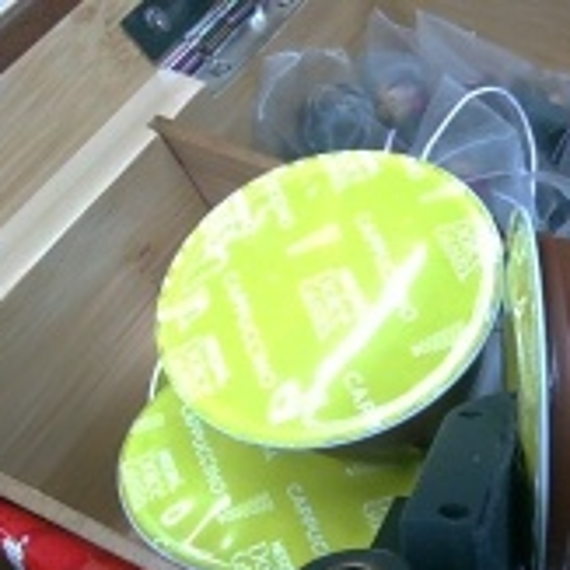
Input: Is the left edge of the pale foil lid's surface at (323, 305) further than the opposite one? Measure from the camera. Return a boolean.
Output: true
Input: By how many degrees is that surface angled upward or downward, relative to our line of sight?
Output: 29 degrees upward
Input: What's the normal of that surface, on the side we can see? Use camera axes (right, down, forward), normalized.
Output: (-0.26, -0.50, -0.83)
